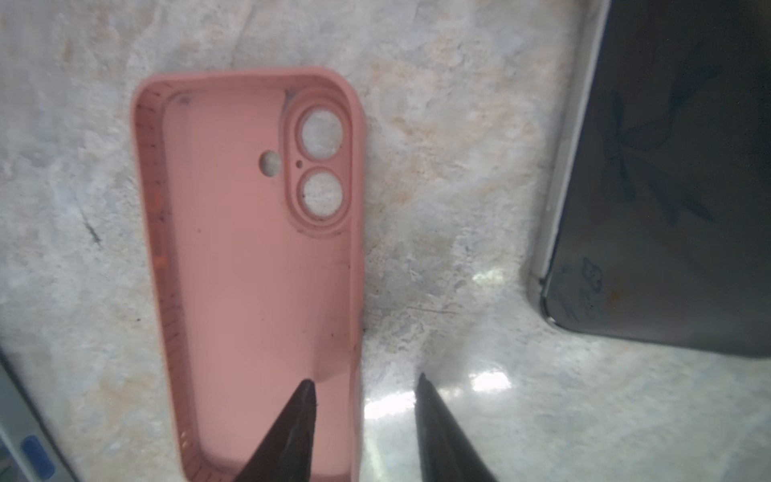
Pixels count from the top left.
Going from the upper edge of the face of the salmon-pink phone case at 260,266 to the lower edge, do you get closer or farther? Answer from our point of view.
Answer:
Farther
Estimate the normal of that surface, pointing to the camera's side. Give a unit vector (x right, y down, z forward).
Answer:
(-0.07, 0.21, -0.98)
